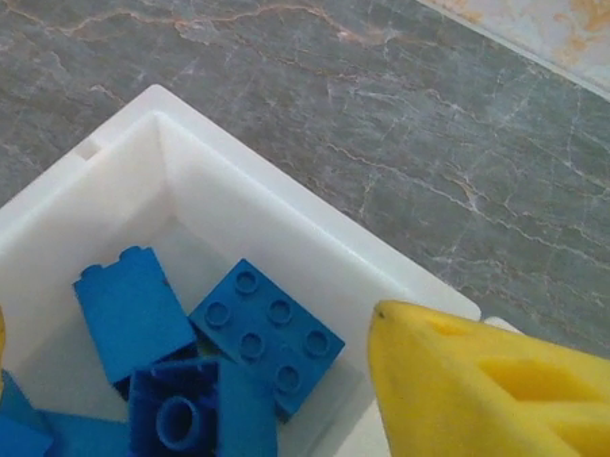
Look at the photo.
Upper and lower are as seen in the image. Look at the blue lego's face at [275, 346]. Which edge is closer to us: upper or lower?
Lower.
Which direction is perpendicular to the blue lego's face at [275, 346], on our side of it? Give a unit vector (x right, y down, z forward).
(0.09, -0.39, -0.92)
